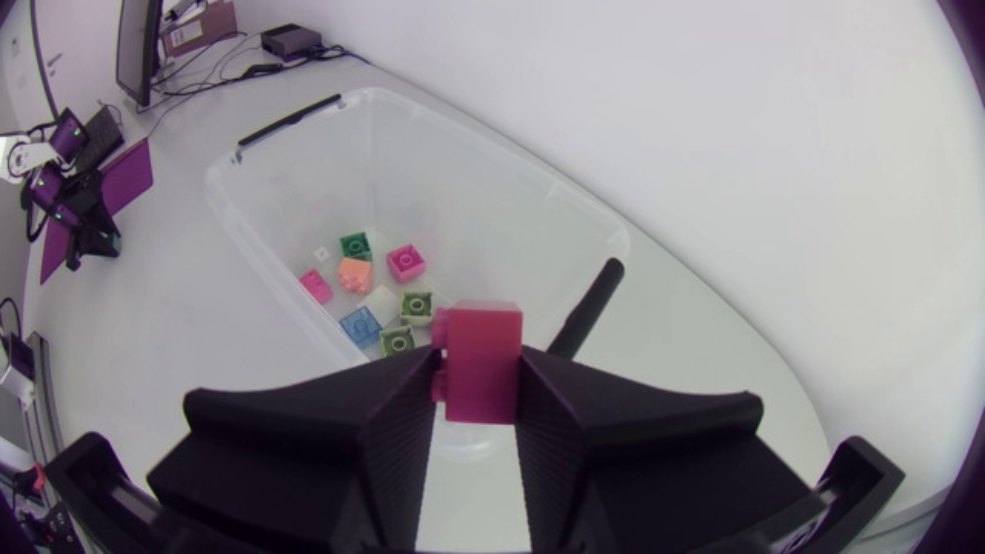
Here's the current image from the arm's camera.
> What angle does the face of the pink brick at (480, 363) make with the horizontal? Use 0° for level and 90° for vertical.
38°
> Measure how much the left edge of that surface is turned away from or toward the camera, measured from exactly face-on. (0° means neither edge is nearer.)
0°
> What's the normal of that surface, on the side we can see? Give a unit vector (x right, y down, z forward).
(0.03, 0.04, -1.00)
